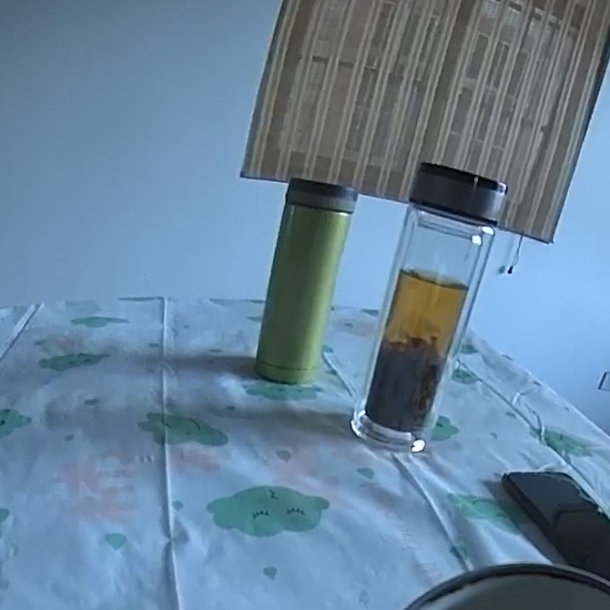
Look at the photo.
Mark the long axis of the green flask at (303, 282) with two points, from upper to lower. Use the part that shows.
(326, 183) and (283, 383)

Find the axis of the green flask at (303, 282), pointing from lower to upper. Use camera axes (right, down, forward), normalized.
(0.18, -0.96, -0.23)

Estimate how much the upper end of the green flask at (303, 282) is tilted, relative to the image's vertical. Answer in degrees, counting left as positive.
-12

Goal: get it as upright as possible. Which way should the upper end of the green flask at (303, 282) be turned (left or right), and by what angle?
0 degrees

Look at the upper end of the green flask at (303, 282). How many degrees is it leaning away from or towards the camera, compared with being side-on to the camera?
Towards by 12 degrees

